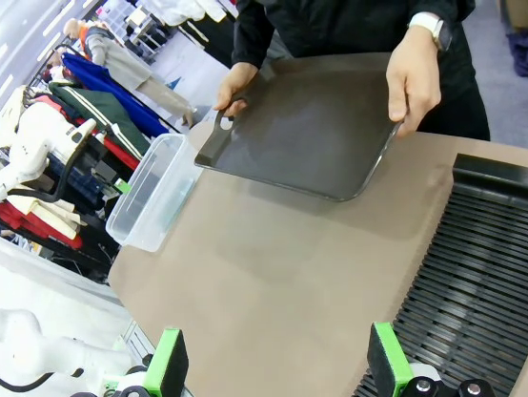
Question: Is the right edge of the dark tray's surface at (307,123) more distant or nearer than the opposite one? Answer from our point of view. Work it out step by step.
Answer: Normal (right, down, forward): [-0.65, -0.44, -0.62]
Result: nearer

